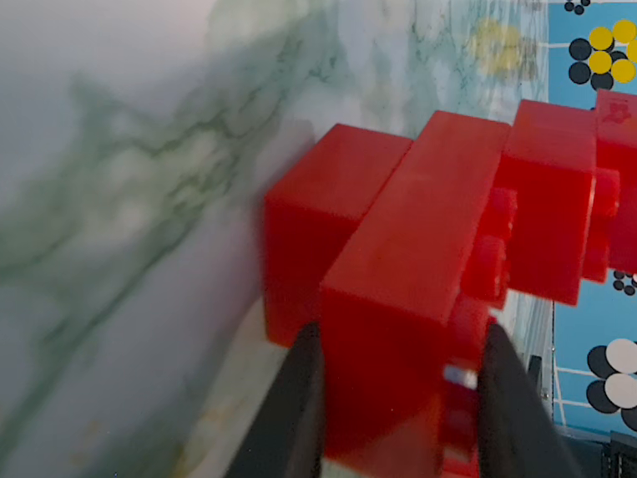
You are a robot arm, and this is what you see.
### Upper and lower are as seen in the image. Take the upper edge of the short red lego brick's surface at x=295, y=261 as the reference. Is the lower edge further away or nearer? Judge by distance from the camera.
further away

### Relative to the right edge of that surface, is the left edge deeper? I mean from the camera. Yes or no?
yes

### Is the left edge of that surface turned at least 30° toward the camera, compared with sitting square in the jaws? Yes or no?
no

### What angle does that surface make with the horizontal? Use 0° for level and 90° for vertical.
86°

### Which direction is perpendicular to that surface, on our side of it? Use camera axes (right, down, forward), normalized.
[-0.39, 0.47, -0.79]

